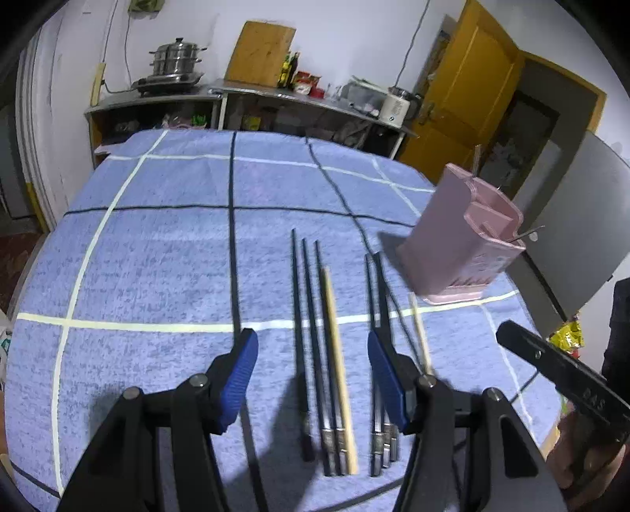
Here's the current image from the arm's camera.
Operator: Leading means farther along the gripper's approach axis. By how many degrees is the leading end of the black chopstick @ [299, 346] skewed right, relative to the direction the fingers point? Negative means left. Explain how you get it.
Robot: Ends: upper [293, 229]; lower [307, 461]
Axis, lower to upper (right, down, forward): x=-0.09, y=-0.72, z=0.69
Fingers: x=-0.03, y=-0.21, z=0.98
Result: -5
